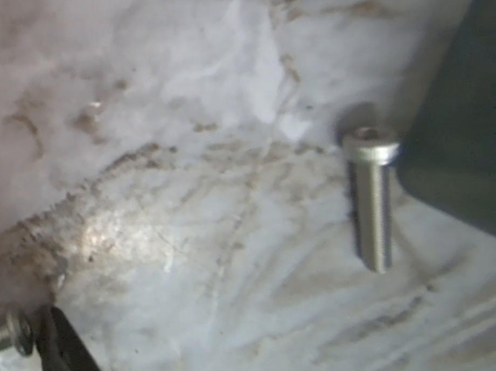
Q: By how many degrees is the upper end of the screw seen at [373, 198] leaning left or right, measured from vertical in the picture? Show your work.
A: Ends: upper [370, 126]; lower [376, 272]
Result: left by 2 degrees
